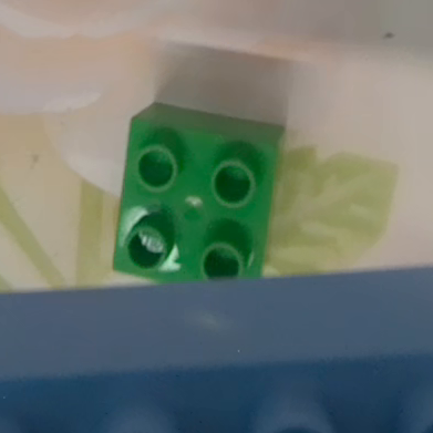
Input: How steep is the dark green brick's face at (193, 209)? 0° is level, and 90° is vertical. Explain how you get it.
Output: Normal (right, down, forward): [-0.12, 0.32, -0.94]
Up: [-0.17, 0.29, -0.94]
Result: 3 degrees
